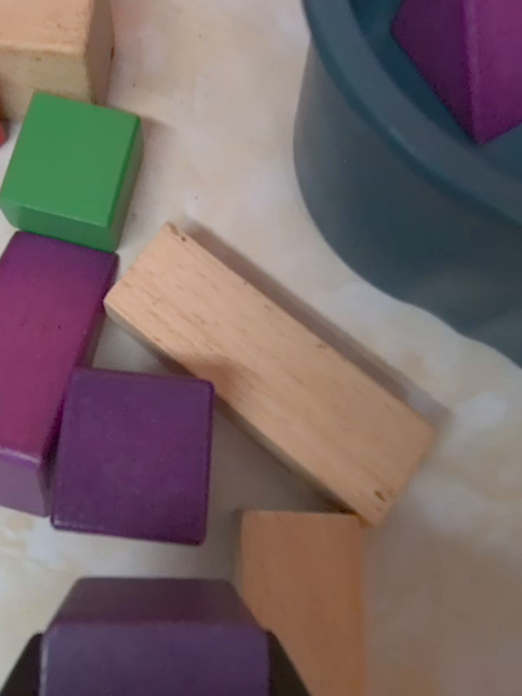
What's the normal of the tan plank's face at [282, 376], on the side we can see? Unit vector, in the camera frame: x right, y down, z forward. (0.15, -0.25, -0.96)
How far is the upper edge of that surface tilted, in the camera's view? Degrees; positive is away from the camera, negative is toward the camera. 12
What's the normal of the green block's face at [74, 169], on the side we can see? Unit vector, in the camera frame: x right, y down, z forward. (0.15, -0.24, -0.96)
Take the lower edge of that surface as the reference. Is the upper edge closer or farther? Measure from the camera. farther
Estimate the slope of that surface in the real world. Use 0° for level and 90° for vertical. 2°
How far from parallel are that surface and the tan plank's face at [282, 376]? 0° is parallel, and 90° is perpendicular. 1°
